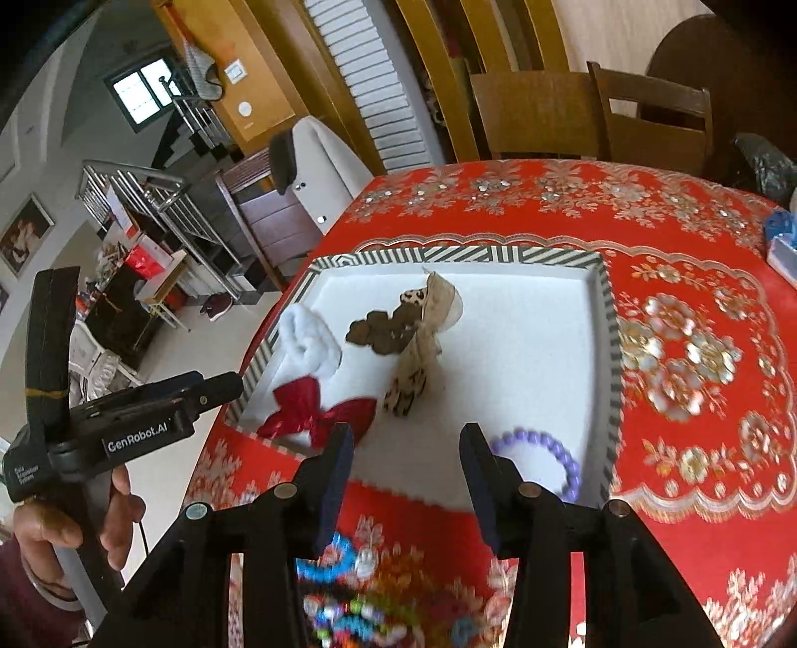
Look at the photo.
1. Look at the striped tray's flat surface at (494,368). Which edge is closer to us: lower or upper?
Lower.
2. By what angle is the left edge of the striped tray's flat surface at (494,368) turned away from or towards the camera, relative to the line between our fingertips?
Away by 19°.
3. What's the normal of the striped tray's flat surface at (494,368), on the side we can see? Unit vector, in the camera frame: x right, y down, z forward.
x=-0.33, y=-0.61, z=-0.72
